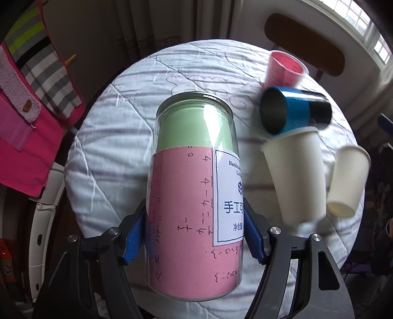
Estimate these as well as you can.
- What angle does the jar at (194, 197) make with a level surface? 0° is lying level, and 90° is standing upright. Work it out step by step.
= Ends: upper (196, 91); lower (191, 301)
Axis, lower to upper (right, down, forward): (0.01, -0.92, 0.40)
Up: (0.03, -0.36, -0.93)
Result: 2 degrees
